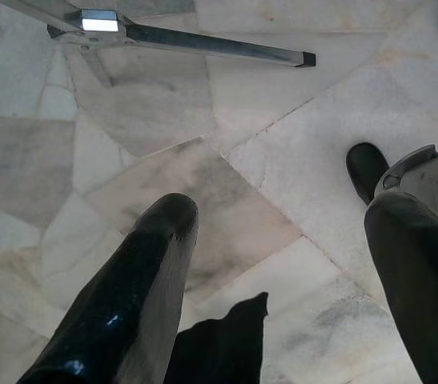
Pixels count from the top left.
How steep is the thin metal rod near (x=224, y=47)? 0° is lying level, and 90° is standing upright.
56°
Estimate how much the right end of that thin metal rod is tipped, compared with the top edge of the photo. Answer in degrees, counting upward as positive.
-8
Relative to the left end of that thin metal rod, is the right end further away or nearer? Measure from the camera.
further away
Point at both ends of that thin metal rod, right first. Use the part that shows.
(x=315, y=61) and (x=126, y=34)
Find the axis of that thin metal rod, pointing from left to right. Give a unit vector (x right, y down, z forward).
x=0.78, y=-0.19, z=0.60
